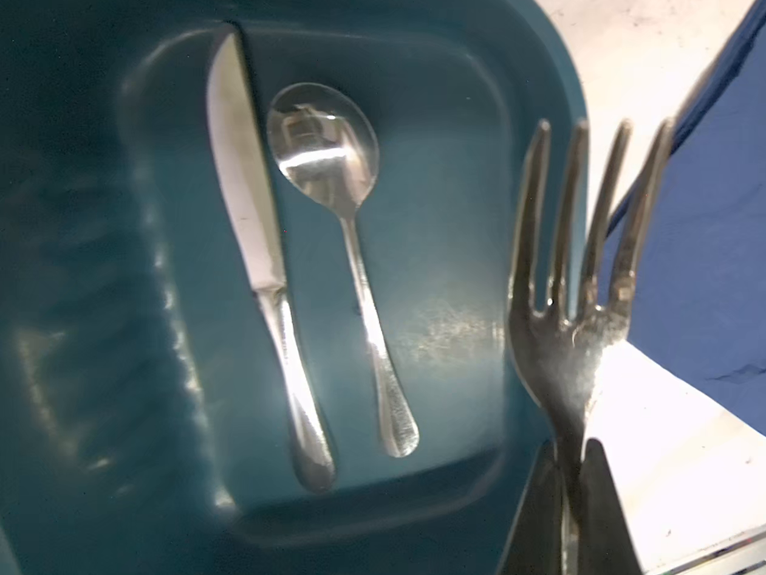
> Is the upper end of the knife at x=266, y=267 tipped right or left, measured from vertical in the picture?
left
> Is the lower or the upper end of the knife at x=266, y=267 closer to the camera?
upper
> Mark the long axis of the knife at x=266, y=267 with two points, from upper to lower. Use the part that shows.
x=206, y=23 and x=322, y=492
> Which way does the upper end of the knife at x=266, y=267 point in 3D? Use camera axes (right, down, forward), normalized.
[-0.18, -0.92, -0.35]
